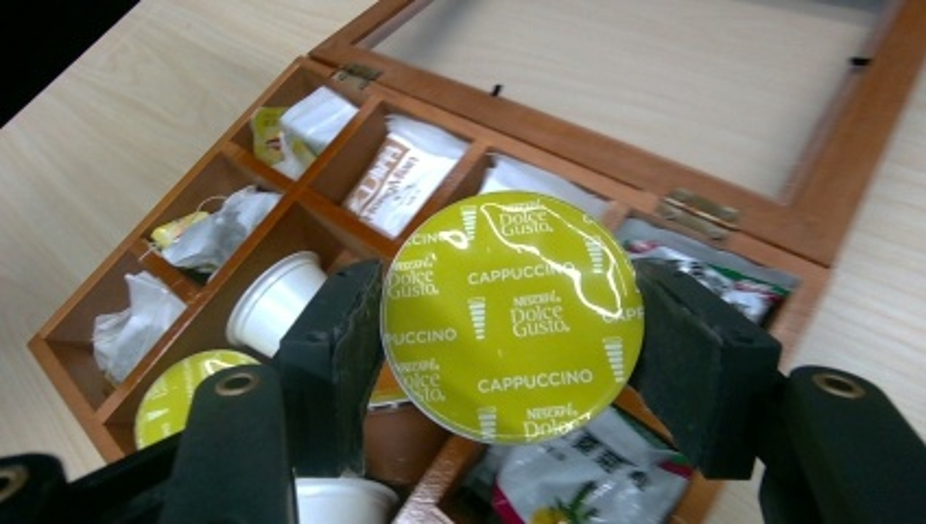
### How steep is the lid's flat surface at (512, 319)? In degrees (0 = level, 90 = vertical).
18 degrees

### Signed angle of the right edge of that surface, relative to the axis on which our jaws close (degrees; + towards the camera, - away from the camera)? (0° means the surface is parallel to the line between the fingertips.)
6

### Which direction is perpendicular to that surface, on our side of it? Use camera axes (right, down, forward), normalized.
(-0.10, -0.15, -0.98)

